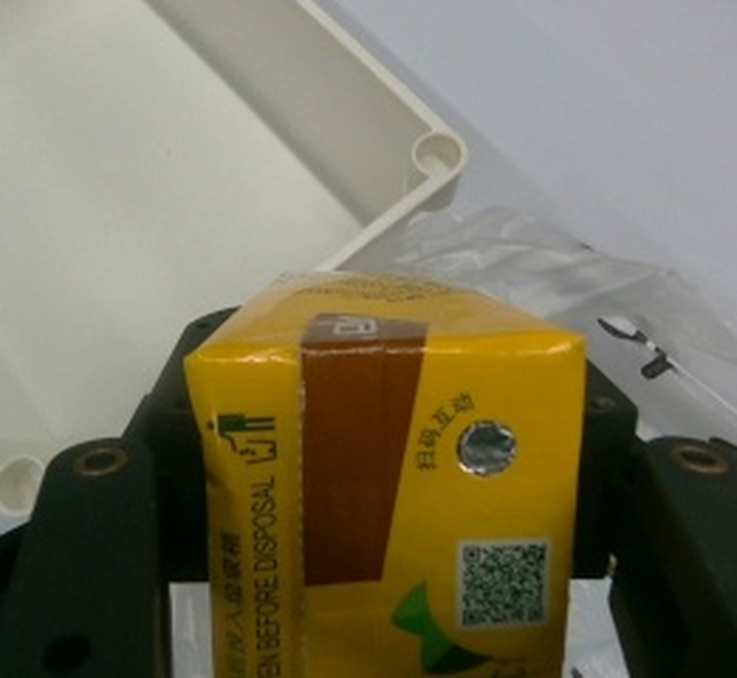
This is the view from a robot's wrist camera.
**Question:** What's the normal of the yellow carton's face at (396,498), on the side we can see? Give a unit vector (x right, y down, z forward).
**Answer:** [0.05, 0.18, -0.98]

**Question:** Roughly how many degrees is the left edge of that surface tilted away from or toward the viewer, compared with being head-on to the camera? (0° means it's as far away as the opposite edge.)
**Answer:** 5 degrees toward

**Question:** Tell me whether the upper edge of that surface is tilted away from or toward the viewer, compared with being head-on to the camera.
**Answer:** toward

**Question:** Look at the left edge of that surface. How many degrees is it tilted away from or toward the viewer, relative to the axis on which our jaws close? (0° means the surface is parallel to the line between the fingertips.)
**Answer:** 1 degree away

